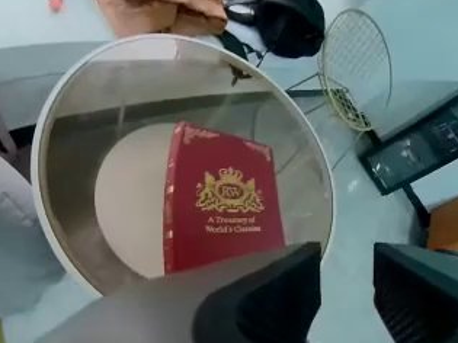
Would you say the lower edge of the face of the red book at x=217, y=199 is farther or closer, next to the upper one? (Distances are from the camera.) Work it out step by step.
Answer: Normal (right, down, forward): [0.39, -0.39, -0.84]
Result: Closer.
